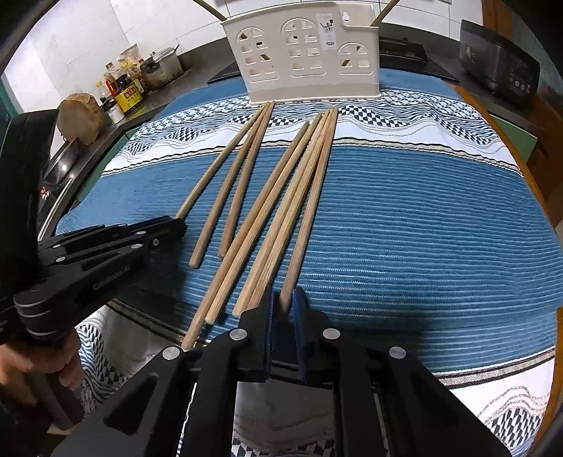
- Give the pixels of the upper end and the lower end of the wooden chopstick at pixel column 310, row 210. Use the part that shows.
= column 336, row 108 and column 281, row 311
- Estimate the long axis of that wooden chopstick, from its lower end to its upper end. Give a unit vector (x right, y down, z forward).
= x=0.28, y=-0.84, z=0.46
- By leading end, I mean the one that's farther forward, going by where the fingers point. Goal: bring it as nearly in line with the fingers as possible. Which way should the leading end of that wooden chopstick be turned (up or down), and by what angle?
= turn it down by 49°
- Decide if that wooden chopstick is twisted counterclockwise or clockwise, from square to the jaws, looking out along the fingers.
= clockwise
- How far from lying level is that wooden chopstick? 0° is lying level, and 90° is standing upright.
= 0°
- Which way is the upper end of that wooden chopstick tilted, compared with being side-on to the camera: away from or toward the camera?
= away from the camera
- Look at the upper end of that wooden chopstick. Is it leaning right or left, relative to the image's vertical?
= right
